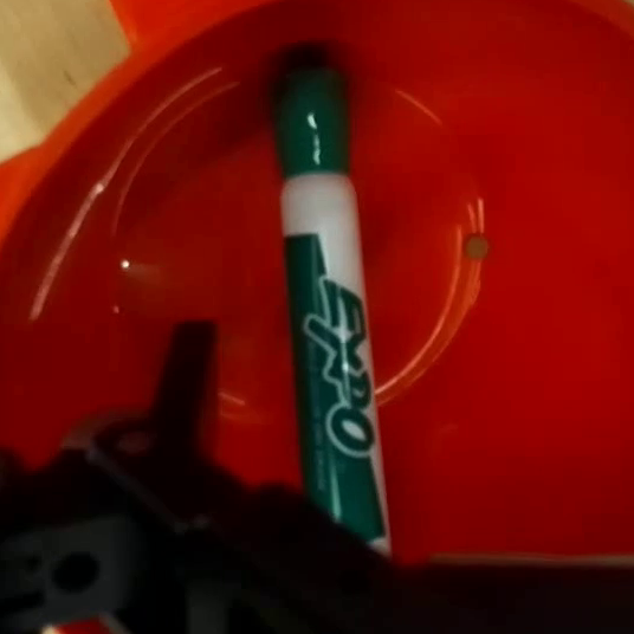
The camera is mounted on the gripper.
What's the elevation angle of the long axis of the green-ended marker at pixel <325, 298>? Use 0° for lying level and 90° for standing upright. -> 20 deg.
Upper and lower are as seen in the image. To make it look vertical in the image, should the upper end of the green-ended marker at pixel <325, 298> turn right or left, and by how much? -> Turn it right by 5 deg.
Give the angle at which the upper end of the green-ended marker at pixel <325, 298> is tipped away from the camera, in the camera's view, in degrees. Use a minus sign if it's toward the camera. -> -1
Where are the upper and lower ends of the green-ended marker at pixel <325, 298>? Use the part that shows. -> <303, 50> and <348, 553>
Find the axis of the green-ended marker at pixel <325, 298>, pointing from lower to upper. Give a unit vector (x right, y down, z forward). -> (-0.09, -1.00, -0.03)
